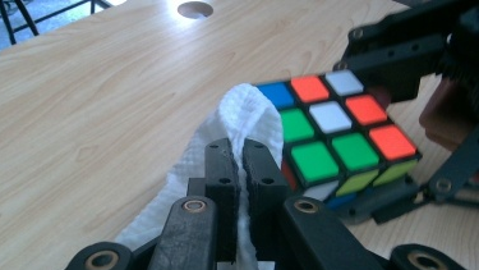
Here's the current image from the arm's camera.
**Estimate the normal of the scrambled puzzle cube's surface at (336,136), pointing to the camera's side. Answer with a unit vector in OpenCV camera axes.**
x=0.07, y=-0.61, z=-0.79

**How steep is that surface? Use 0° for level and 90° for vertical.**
5°

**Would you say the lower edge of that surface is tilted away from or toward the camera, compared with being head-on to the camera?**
Toward

